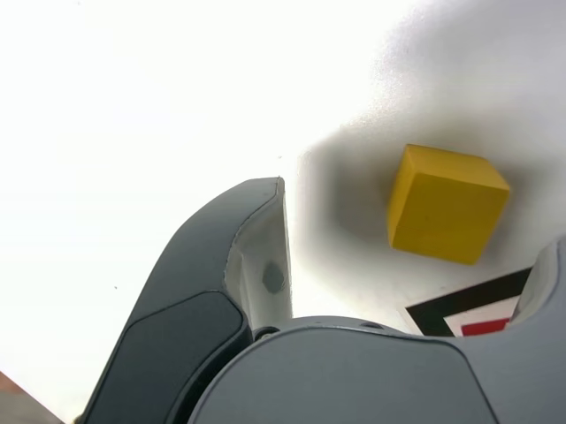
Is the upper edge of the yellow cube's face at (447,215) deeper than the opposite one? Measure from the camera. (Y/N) N
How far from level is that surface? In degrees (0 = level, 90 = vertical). 2°
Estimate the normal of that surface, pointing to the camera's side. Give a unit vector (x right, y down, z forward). [-0.21, 0.44, -0.87]
